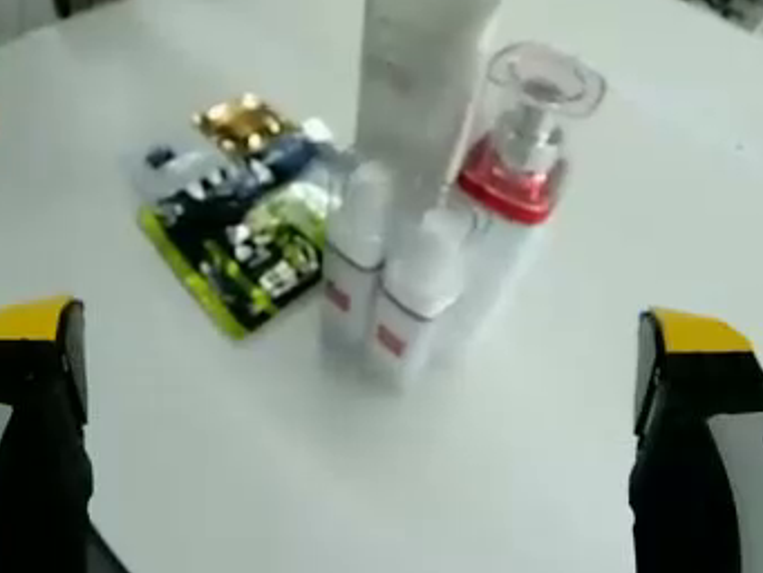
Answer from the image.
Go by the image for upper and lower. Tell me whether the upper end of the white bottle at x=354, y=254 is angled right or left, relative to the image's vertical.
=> Right
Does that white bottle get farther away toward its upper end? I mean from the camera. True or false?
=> False
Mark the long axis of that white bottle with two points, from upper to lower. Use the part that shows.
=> x=369, y=161 and x=338, y=348
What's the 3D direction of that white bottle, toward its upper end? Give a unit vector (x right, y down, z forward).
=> x=0.14, y=-0.64, z=-0.76
